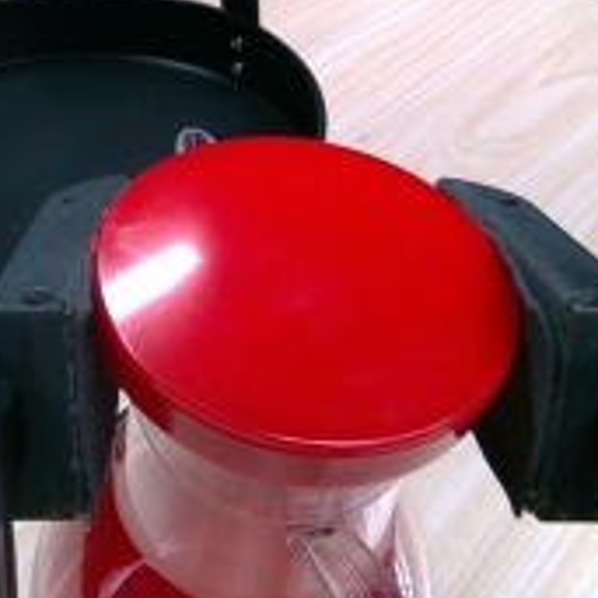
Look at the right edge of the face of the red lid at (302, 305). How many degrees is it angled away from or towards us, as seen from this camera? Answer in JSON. {"direction": "away", "degrees": 10}
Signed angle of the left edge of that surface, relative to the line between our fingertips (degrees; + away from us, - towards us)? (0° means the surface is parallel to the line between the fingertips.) -3
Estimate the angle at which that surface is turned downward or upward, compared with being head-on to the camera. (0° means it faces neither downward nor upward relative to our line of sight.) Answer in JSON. {"direction": "up", "degrees": 42}
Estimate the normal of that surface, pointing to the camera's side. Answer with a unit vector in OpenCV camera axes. [0.13, -0.67, -0.73]
